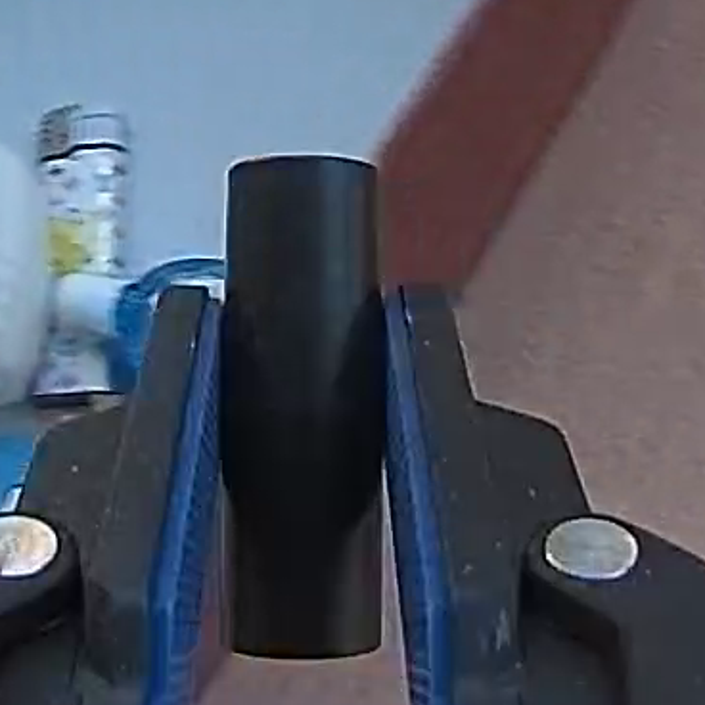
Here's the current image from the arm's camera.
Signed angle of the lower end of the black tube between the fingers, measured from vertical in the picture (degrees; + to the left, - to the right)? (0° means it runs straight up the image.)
-1
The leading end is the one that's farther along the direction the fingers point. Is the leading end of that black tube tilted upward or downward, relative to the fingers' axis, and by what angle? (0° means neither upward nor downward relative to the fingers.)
Up by 59 degrees.
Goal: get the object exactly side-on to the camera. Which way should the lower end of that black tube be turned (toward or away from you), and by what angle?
Turn it toward me by 3 degrees.
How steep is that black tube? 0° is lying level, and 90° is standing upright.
20 degrees.
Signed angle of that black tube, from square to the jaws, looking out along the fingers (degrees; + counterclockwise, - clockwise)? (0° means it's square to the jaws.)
1
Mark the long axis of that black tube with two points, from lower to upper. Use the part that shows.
(306, 660) and (297, 154)
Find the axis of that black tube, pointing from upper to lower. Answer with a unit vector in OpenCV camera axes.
x=0.02, y=1.00, z=0.01
